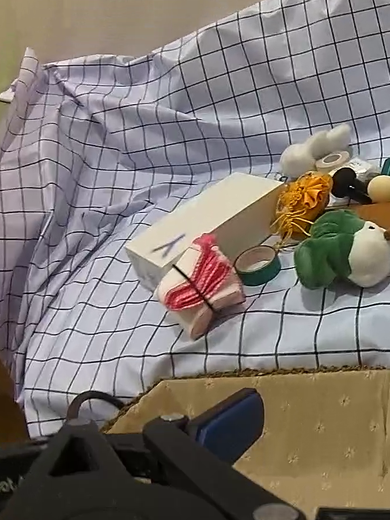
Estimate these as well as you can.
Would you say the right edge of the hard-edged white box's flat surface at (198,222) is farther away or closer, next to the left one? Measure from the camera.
closer
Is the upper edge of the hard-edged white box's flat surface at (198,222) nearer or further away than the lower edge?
further away
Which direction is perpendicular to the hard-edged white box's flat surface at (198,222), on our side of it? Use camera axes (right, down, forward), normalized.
(-0.33, -0.79, -0.51)
